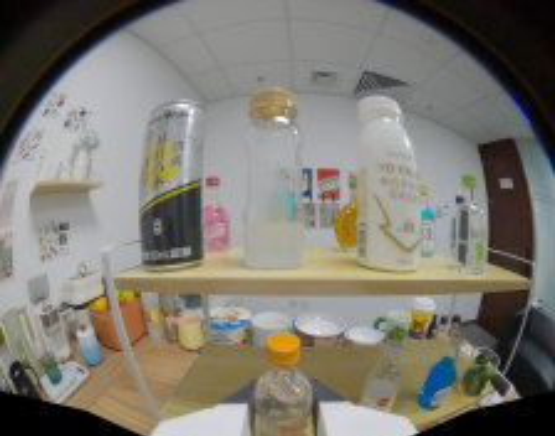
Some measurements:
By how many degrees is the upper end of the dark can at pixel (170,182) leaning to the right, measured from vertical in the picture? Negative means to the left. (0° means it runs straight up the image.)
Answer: 4
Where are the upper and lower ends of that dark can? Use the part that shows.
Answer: (182,100) and (171,269)
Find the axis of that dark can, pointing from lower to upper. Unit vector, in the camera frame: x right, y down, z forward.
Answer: x=0.01, y=-1.00, z=0.04
